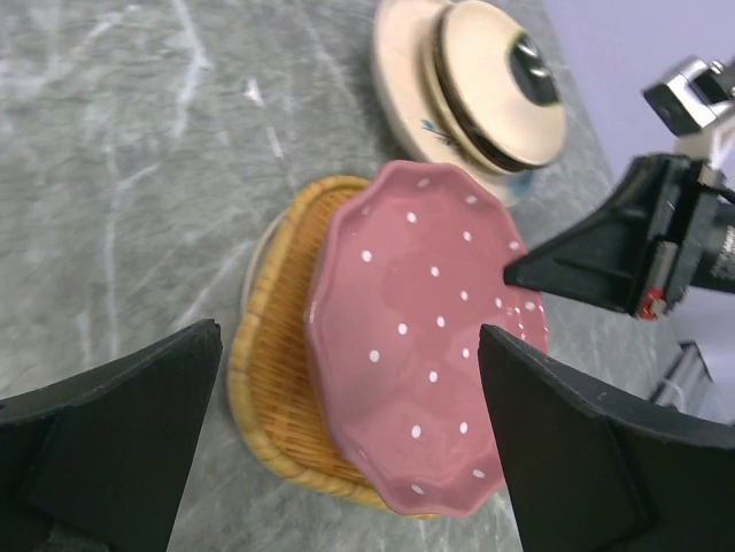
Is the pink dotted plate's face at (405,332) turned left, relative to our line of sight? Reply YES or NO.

NO

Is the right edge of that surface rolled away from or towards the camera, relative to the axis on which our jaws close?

away

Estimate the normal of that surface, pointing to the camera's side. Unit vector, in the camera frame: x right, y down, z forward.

[0.65, -0.18, -0.74]

